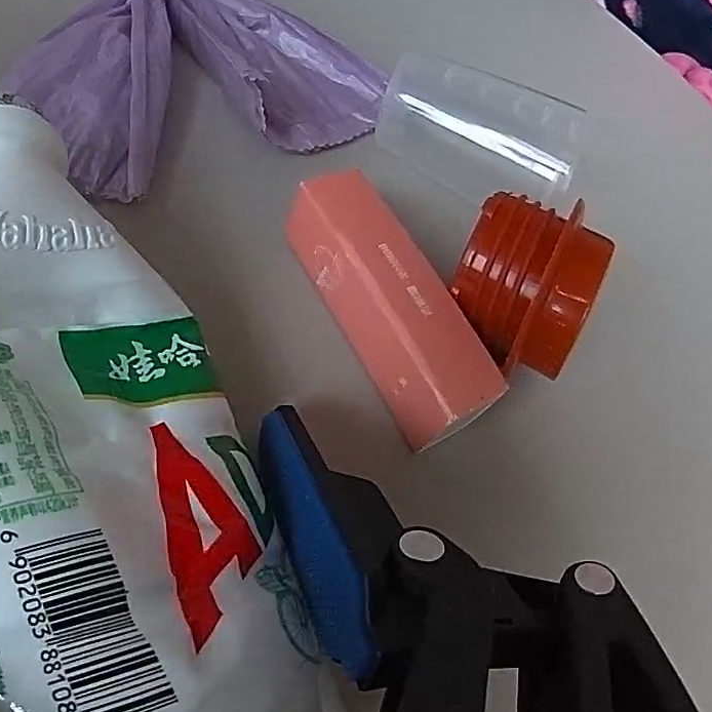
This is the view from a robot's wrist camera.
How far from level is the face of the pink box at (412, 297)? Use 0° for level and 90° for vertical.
3°
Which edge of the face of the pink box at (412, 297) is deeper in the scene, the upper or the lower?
Upper
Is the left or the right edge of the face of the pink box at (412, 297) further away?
Right
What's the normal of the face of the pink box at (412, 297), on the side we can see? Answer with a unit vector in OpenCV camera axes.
(0.28, -0.45, -0.85)
